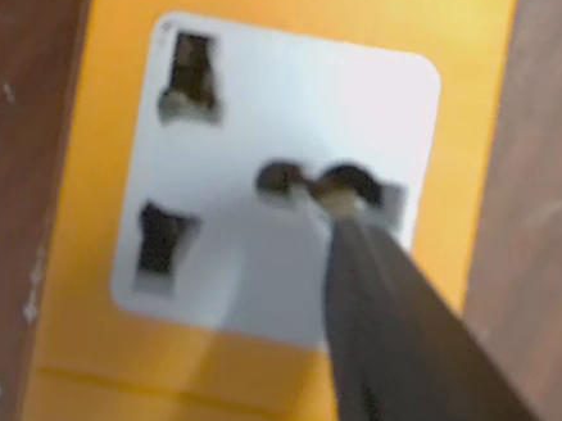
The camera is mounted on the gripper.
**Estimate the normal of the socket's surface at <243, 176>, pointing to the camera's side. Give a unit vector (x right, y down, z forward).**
[0.24, 0.28, -0.93]

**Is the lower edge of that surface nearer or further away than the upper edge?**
Further away

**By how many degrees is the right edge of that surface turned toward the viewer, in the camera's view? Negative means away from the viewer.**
-12

